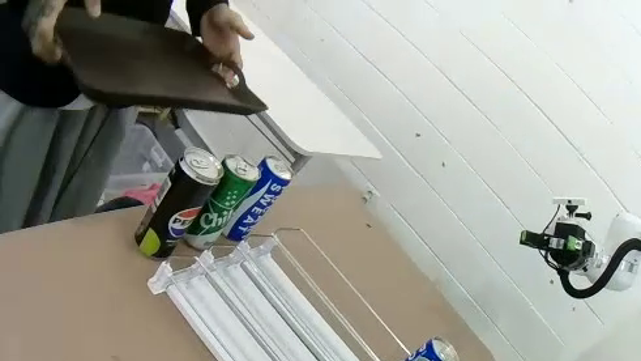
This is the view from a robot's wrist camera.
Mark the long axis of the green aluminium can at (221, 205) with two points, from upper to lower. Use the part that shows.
(248, 161) and (196, 249)
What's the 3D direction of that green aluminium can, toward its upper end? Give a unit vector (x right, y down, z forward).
x=0.56, y=-0.74, z=-0.37
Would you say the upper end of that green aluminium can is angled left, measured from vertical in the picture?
No.
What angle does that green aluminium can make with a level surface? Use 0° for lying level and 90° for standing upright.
86°.
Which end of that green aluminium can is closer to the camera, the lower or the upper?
Upper.
